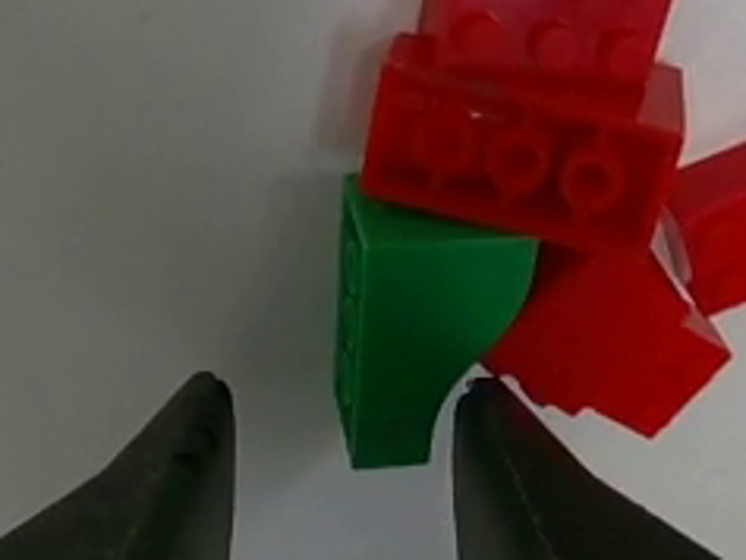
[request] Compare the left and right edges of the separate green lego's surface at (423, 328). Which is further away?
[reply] The right edge.
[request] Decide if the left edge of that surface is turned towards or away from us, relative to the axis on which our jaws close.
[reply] Towards us.
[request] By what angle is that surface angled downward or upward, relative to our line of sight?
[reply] 38 degrees downward.
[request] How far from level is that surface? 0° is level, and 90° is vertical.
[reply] 2 degrees.
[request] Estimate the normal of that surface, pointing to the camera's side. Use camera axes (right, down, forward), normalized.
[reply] [0.16, 0.58, -0.80]
